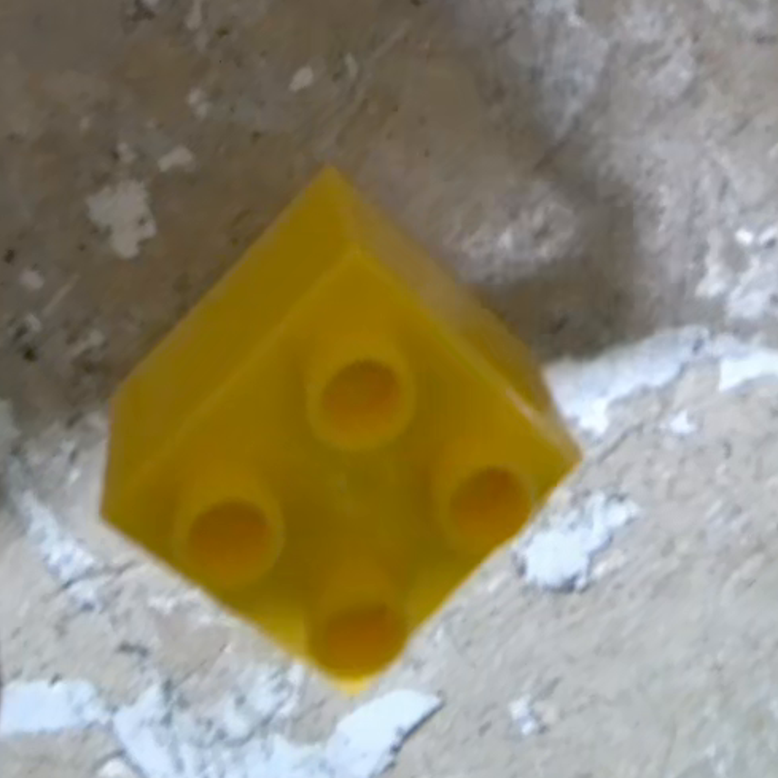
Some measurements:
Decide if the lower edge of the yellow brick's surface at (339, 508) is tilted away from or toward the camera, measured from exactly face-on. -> away from the camera
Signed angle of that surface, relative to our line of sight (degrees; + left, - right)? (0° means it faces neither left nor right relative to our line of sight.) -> -6
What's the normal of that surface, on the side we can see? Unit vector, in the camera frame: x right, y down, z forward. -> [0.12, 0.49, -0.87]
